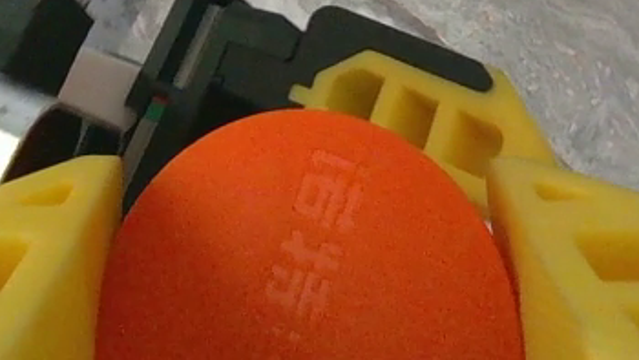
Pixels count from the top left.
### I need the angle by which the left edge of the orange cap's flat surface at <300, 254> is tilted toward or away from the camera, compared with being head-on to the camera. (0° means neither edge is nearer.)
5° away.

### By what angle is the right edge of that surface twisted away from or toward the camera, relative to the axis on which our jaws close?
5° toward.

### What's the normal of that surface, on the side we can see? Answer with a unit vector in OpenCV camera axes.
[-0.07, -0.16, -0.99]

